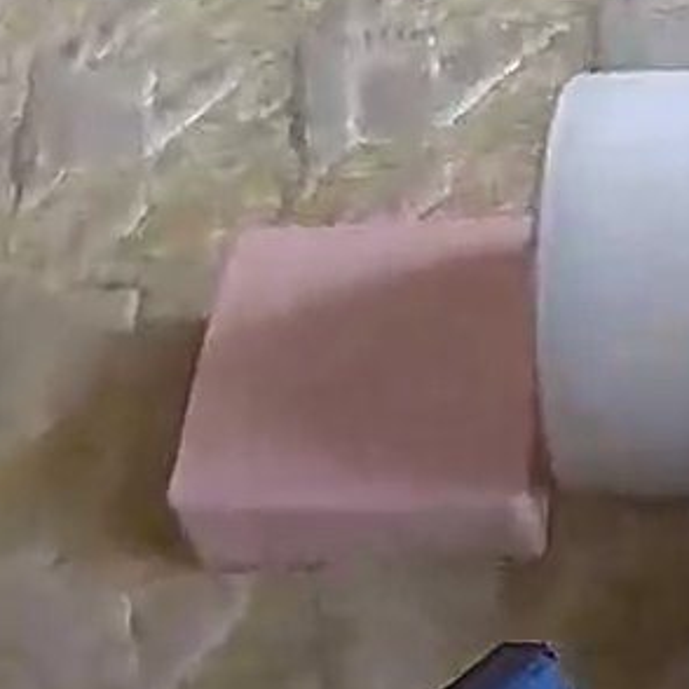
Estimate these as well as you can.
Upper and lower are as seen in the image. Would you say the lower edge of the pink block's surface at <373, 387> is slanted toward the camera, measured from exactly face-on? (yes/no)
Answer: Yes
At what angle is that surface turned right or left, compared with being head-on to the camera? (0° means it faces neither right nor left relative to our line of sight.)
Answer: 17° left
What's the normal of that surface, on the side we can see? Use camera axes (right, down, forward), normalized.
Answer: x=-0.25, y=-0.62, z=-0.74
